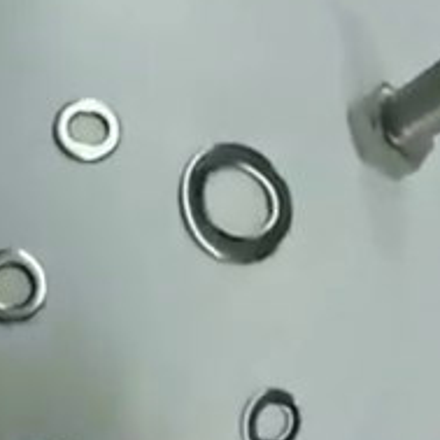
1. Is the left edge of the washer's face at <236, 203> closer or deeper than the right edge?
closer
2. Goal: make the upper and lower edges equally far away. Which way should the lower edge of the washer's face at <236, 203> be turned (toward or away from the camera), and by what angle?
turn it 18° away from the camera
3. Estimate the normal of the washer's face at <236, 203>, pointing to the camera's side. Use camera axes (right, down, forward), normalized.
[0.37, -0.25, -0.90]
